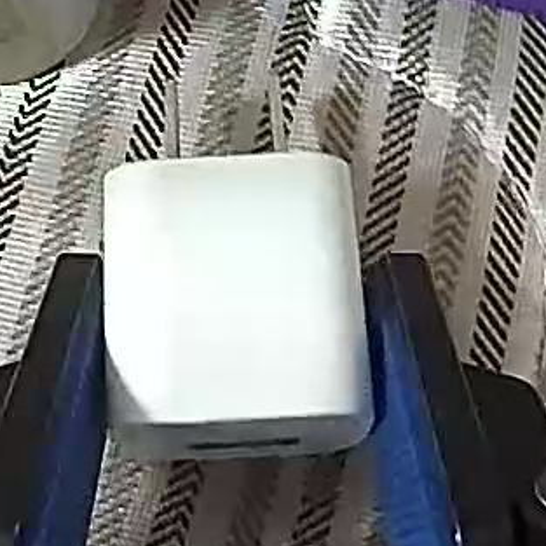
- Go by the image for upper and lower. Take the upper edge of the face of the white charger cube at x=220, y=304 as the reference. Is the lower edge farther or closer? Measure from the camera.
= Closer
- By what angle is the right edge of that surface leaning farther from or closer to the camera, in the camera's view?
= Closer by 6 degrees
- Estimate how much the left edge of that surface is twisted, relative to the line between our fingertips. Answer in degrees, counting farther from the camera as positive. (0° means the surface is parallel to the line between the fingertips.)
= 5
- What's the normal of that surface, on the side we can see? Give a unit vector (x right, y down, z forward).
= [-0.06, -0.21, -0.98]
